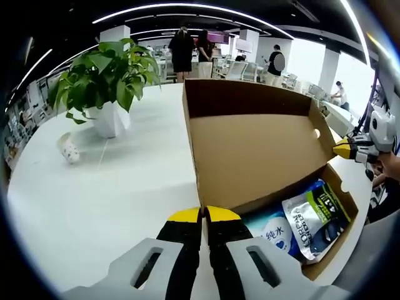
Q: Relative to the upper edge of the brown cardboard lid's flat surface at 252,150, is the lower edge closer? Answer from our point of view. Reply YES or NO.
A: YES
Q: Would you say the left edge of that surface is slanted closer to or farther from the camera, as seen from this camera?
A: closer
